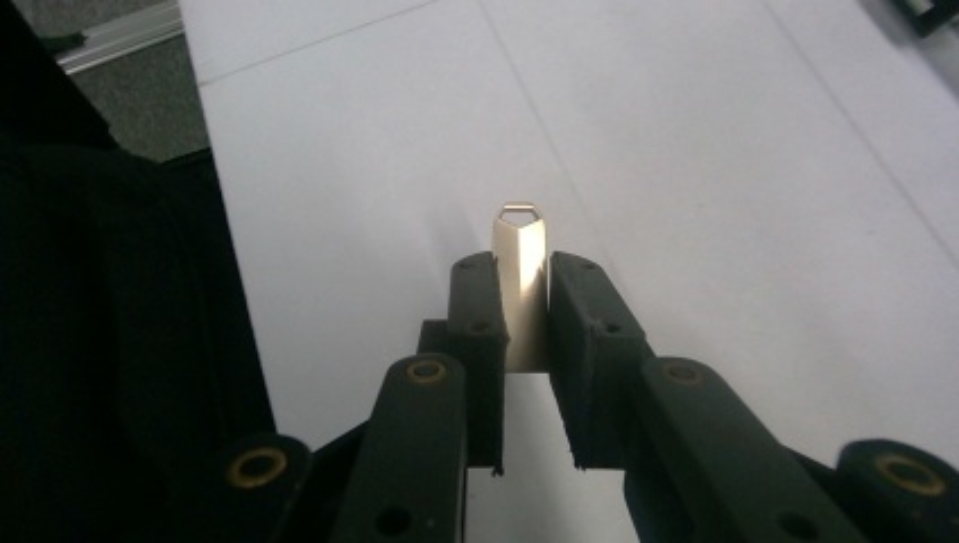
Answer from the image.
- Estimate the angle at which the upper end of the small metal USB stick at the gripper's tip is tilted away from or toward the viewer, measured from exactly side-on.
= Toward by 6°
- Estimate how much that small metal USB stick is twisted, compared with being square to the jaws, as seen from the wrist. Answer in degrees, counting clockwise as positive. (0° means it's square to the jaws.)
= -3
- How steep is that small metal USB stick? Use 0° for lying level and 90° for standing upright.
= 21°
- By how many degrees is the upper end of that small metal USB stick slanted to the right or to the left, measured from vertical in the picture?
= Left by 2°
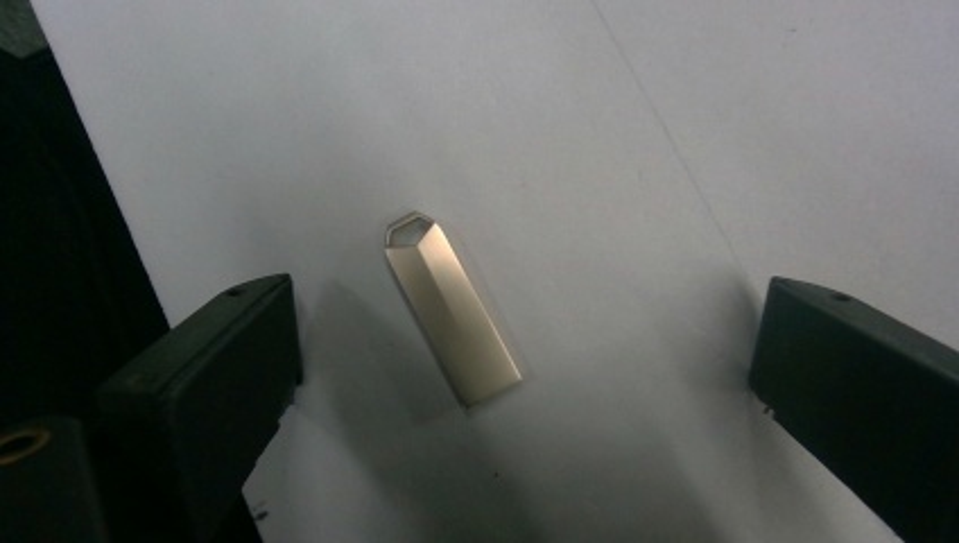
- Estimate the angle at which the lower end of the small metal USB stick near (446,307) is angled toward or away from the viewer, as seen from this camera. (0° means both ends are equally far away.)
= 0°
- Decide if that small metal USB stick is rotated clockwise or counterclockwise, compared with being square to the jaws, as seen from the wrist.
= CCW
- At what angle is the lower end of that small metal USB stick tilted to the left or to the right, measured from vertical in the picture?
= Right by 27°
